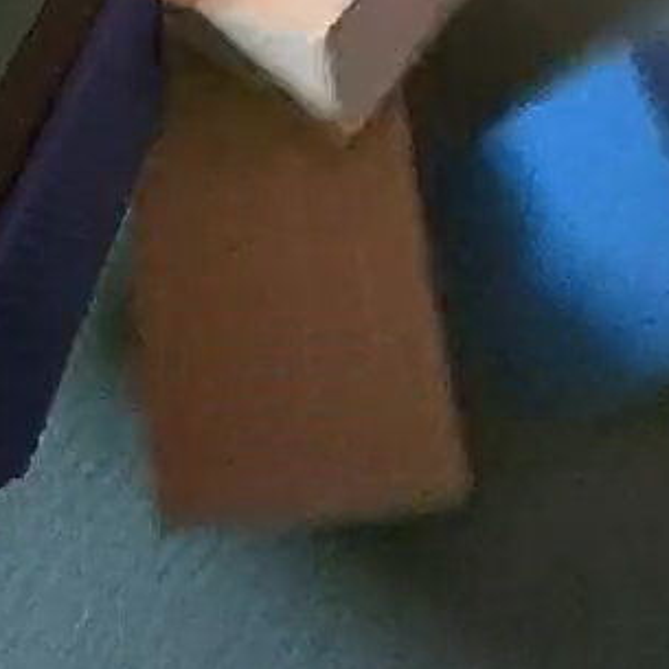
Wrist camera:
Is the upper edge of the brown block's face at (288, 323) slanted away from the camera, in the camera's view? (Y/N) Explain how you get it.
Normal (right, down, forward): [-0.05, -0.19, -0.98]
Result: Y
